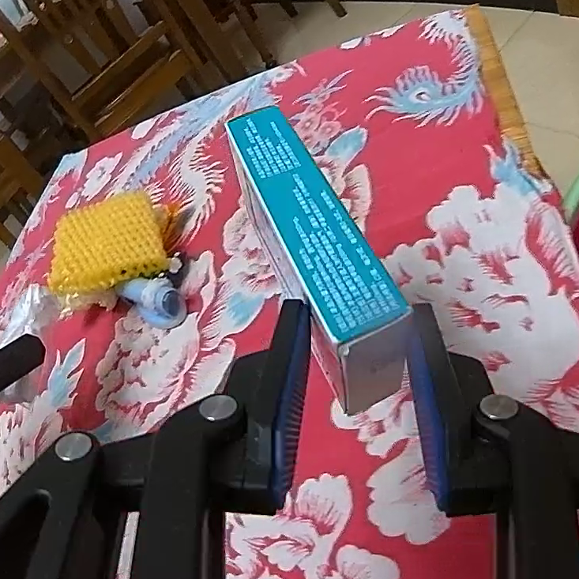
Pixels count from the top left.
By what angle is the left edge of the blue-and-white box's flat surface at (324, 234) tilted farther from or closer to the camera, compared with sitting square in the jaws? Farther from the camera by 2°
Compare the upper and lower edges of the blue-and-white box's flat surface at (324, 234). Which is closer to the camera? The lower edge
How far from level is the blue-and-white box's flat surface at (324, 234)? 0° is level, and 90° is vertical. 21°
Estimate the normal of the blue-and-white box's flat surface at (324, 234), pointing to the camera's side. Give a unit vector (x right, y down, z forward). [-0.15, -0.49, -0.86]
